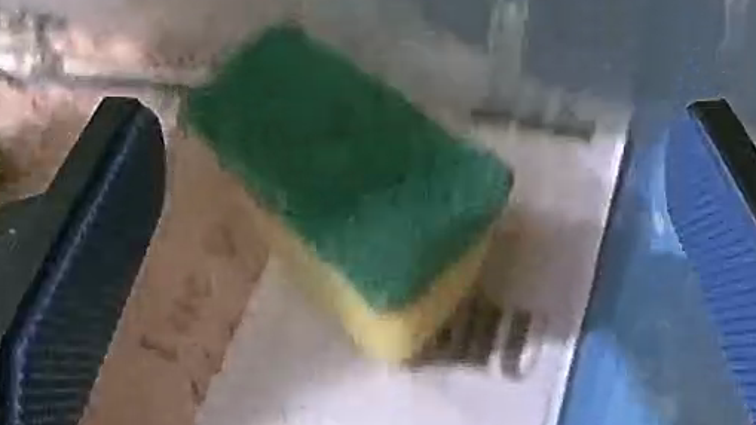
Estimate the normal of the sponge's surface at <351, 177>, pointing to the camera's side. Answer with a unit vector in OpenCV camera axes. [-0.11, -0.47, -0.88]
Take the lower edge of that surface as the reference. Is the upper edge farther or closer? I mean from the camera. farther
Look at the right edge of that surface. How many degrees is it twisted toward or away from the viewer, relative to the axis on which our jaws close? toward by 5 degrees
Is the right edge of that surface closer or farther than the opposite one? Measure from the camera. closer
